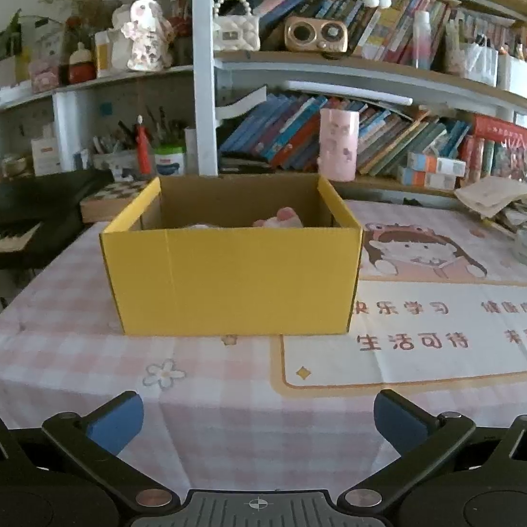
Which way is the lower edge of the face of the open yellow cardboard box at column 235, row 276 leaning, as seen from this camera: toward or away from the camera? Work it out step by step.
Normal (right, down, forward): [0.03, 0.47, -0.88]
Result: away
